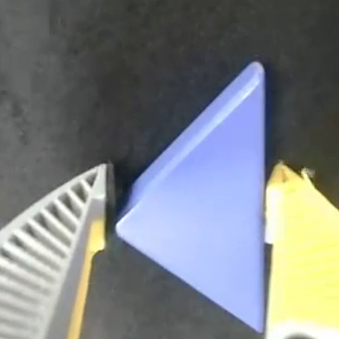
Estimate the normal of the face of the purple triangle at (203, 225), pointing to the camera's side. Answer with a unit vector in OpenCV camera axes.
(0.04, 0.52, -0.85)
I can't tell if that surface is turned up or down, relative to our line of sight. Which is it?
down
